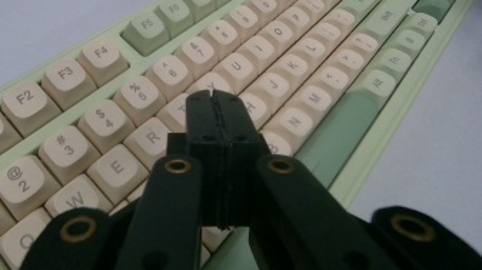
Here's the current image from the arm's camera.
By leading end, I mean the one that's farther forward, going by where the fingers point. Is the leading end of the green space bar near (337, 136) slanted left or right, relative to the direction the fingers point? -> Right
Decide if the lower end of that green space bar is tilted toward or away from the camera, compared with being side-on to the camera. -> Toward
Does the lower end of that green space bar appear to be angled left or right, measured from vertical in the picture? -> Left
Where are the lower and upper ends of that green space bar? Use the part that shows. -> (309, 175) and (366, 94)
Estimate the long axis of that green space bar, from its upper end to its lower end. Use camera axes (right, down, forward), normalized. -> (-0.58, 0.61, -0.54)
